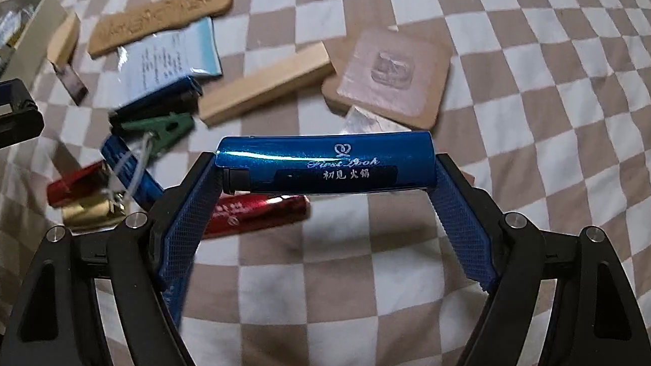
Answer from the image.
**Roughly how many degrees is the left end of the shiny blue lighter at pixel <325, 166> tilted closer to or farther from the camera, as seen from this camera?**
2 deg farther from the camera

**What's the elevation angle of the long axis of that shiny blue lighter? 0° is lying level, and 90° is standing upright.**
4 deg

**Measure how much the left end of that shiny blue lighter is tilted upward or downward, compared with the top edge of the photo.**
1 deg downward

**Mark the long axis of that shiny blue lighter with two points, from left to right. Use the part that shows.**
<215, 164> and <435, 159>

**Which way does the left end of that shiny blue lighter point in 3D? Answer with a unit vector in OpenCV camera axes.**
x=-1.00, y=0.02, z=0.03

